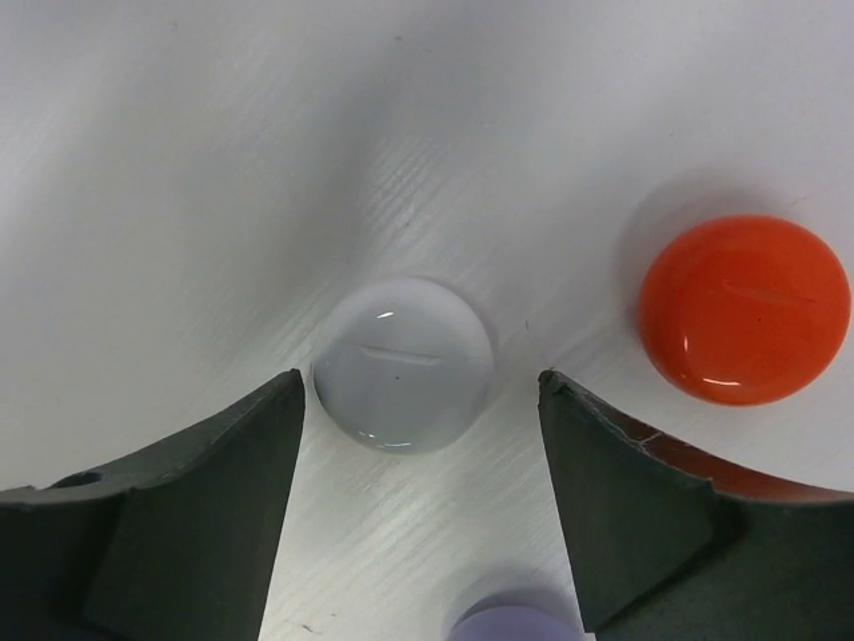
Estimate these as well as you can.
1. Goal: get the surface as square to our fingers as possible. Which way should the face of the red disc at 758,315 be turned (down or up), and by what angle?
Turn it 42° down
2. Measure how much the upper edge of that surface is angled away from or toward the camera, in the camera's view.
9° toward the camera
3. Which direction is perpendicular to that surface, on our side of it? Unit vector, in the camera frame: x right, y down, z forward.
[-0.10, 0.15, -0.98]
